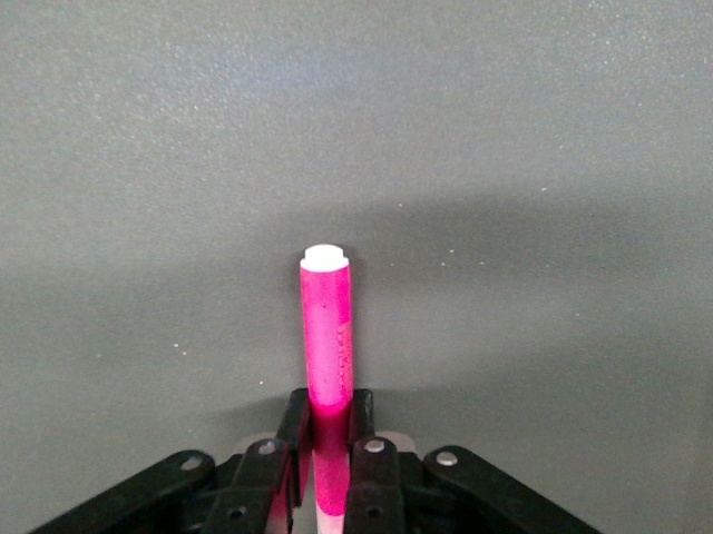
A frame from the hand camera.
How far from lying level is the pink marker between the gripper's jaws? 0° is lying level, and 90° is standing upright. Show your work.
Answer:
Ends: lower x=333, y=533; upper x=325, y=245
Axis, upper to lower (right, down, forward): (0.01, 0.97, 0.26)
Up: (-0.01, 0.24, -0.97)
Result: 1°.
